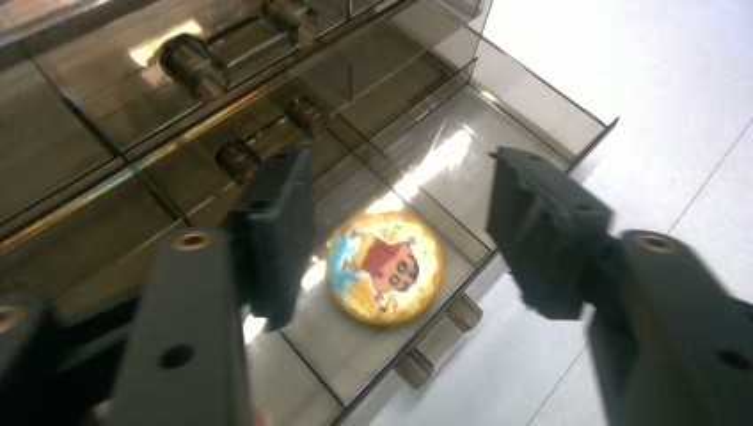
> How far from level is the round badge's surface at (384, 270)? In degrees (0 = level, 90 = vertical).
0 deg
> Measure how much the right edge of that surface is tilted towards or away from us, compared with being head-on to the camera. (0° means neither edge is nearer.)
away from us by 6 deg
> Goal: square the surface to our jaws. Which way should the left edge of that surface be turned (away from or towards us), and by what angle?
turn it away from us by 5 deg
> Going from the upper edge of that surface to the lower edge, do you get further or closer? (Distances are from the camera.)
closer
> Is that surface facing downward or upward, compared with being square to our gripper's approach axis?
upward
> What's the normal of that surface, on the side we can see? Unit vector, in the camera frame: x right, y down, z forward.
x=0.08, y=-0.45, z=-0.89
